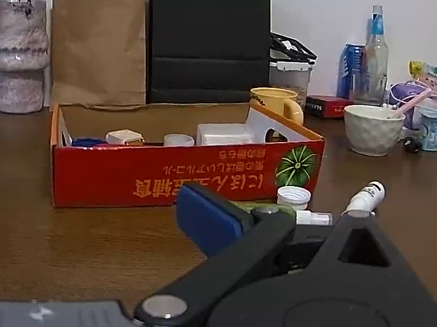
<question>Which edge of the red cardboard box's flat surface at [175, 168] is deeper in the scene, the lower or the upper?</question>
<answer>The lower edge</answer>
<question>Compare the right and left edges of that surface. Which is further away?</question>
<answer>The right edge</answer>
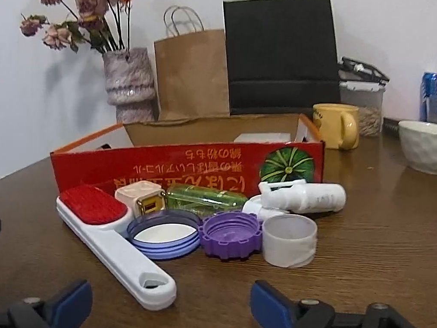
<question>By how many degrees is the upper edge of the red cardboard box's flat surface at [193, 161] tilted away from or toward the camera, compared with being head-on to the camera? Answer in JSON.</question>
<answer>{"direction": "toward", "degrees": 18}</answer>
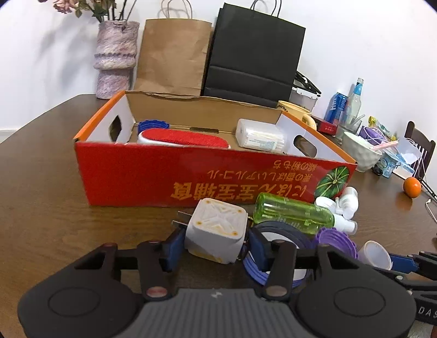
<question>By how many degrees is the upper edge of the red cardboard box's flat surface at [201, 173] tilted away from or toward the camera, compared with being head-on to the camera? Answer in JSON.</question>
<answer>{"direction": "toward", "degrees": 37}</answer>
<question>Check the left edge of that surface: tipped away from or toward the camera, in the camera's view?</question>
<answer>Toward</answer>
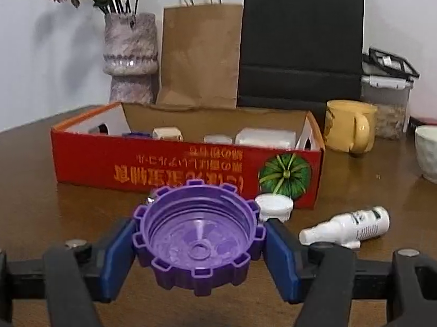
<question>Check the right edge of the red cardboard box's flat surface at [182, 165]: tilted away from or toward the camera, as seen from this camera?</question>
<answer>Toward</answer>
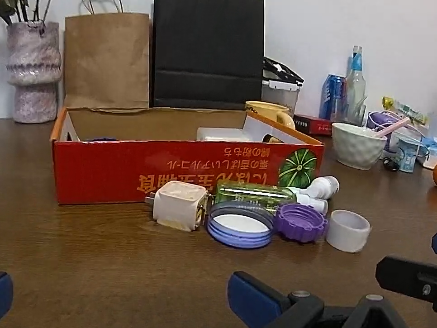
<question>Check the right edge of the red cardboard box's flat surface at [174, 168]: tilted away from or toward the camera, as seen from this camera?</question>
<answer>Away</answer>
